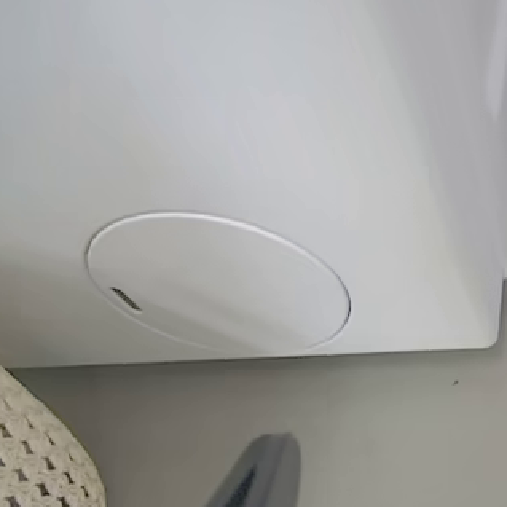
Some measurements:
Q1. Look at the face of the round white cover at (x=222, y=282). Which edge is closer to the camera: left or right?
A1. the right edge

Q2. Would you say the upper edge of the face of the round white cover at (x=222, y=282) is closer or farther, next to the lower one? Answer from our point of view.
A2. closer

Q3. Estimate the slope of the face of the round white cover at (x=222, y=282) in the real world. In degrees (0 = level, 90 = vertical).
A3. 90 deg

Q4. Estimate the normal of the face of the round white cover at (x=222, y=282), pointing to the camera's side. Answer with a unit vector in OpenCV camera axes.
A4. [-0.20, 0.82, -0.54]

